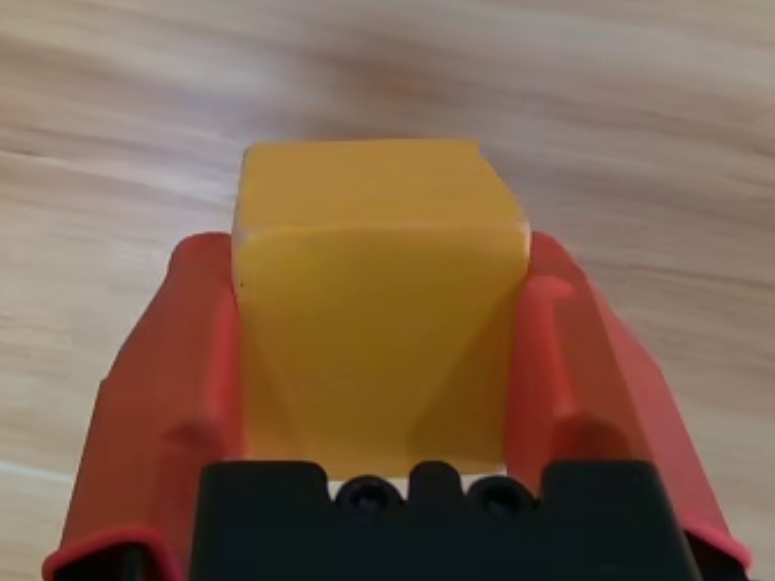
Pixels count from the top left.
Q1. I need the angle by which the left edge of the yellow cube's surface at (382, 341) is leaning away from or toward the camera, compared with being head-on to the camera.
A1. toward by 4°

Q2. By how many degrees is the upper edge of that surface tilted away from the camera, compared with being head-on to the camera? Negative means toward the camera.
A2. -30

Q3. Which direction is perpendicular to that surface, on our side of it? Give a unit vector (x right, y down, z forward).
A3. (0.07, 0.46, -0.89)

